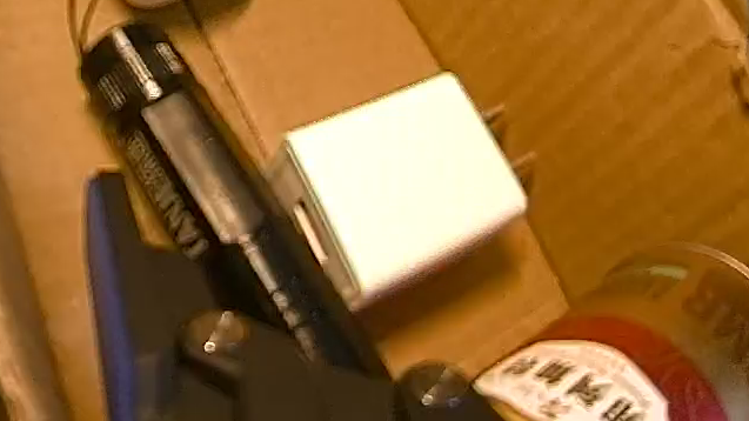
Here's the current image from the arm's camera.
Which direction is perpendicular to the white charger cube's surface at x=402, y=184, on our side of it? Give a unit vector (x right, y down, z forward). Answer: [0.38, -0.37, -0.85]
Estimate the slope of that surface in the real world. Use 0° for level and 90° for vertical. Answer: 5 degrees
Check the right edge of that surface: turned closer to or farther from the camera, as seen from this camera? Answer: farther from the camera
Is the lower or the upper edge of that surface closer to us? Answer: the lower edge
